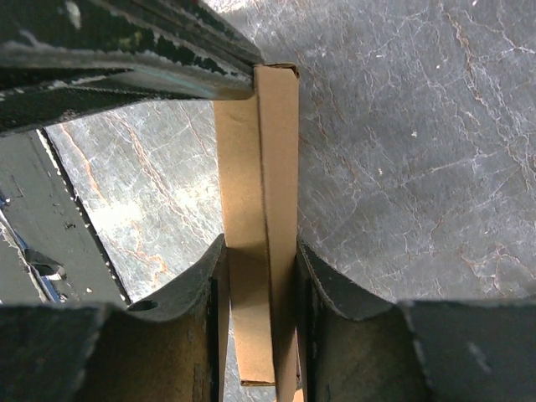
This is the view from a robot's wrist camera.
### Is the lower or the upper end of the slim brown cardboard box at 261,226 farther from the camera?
Lower

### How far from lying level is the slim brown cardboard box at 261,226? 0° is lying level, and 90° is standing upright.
2°

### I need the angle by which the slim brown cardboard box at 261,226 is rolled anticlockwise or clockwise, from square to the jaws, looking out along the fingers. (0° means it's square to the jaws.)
0°

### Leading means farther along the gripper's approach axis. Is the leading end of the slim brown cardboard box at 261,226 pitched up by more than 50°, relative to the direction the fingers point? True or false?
True

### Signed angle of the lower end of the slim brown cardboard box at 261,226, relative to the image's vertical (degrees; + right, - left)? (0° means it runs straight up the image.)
1

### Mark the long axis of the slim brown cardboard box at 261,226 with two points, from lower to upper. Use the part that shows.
263,401 and 259,63

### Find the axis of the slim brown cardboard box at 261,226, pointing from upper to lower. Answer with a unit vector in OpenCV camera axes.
x=0.00, y=0.92, z=0.39

